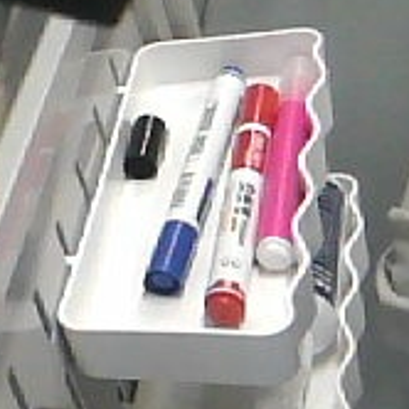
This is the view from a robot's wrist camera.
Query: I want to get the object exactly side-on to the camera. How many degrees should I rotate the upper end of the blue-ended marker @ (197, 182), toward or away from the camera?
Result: turn it toward the camera by 49°
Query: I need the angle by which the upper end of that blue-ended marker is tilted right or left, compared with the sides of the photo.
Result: right by 17°
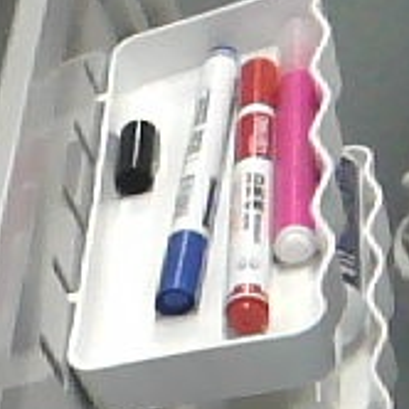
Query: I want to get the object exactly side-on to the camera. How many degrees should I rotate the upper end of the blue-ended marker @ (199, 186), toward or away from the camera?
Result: turn it toward the camera by 49°
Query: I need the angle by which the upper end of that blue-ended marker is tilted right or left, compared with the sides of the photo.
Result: right by 11°
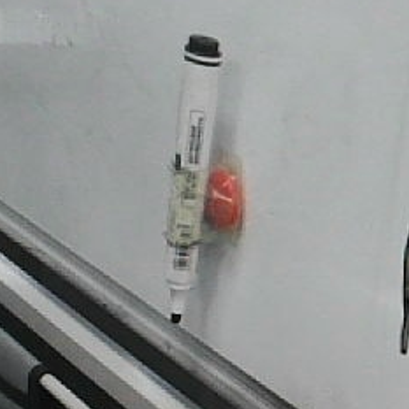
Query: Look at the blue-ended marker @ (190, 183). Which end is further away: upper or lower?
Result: lower
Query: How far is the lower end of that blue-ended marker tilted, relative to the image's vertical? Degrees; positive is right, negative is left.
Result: -6
